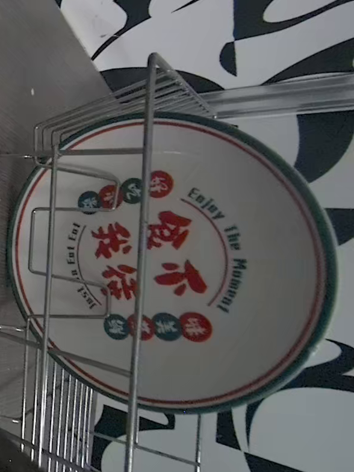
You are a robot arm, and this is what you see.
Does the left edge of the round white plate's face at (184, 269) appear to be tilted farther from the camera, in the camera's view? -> Yes.
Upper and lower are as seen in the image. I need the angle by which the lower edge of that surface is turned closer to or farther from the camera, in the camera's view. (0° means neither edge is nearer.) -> Farther by 3 degrees.
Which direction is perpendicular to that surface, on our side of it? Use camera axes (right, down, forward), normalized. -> x=-0.42, y=0.01, z=-0.91
